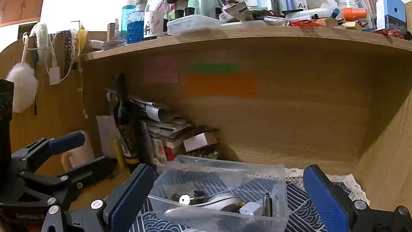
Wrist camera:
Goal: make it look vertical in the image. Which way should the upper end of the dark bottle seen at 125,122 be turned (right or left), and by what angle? turn it 8° right
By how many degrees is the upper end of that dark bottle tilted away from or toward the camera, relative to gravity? 11° away
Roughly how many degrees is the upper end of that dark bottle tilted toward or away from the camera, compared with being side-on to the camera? 7° toward
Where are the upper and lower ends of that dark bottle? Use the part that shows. 121,73 and 135,171
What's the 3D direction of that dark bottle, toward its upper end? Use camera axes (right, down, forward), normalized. (-0.09, -0.99, -0.13)
